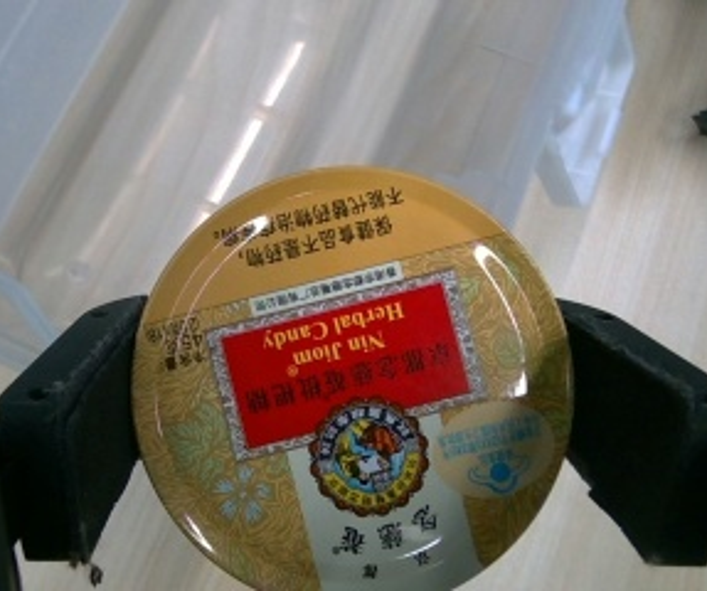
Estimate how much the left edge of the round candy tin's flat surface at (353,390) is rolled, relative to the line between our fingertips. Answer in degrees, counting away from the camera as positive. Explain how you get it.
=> Normal (right, down, forward): [0.10, -0.05, -0.99]
Line between the fingertips: [0.99, 0.00, 0.11]
Result: 0
